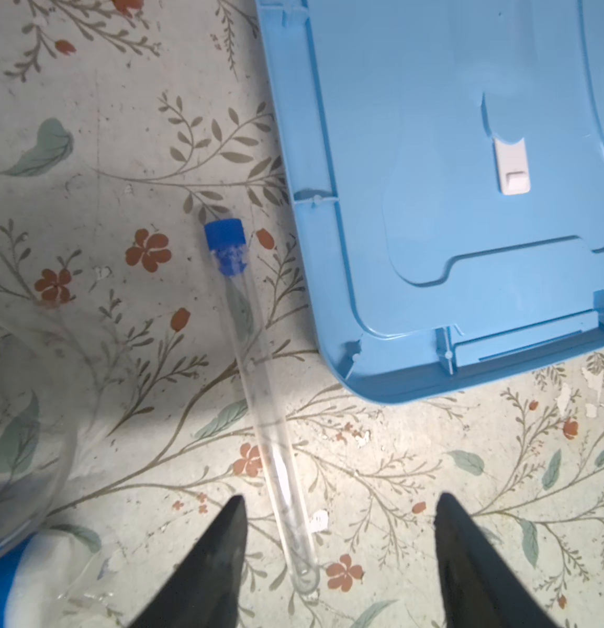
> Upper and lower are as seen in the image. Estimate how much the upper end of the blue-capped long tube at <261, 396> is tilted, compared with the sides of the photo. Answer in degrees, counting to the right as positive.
-14
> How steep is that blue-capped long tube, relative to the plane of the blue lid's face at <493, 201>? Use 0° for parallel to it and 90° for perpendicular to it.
2°
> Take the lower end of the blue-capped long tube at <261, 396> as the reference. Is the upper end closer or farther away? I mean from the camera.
Closer
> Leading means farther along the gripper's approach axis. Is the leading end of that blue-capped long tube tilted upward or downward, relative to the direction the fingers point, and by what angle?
Up by 71°
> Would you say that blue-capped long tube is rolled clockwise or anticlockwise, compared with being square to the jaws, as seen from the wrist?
Anticlockwise
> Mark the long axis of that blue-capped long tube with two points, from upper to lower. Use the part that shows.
<218, 219> and <311, 601>
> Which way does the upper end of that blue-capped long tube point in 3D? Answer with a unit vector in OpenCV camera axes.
x=-0.23, y=-0.97, z=-0.11
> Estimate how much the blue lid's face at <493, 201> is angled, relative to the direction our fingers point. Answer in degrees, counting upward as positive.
24
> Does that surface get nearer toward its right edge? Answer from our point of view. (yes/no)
No
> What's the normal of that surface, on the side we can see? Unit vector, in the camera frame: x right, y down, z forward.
x=0.17, y=0.04, z=-0.98
